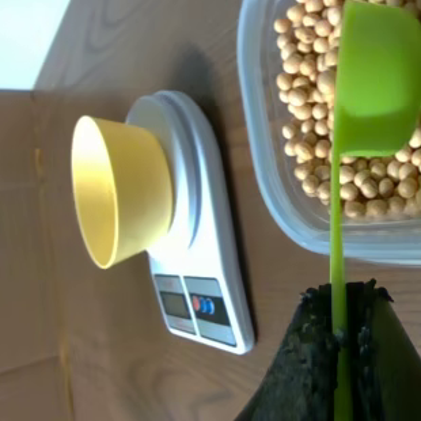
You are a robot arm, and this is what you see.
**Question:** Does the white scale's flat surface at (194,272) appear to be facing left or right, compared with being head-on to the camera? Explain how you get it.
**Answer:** Normal (right, down, forward): (-0.86, 0.25, -0.44)
Result: Left.

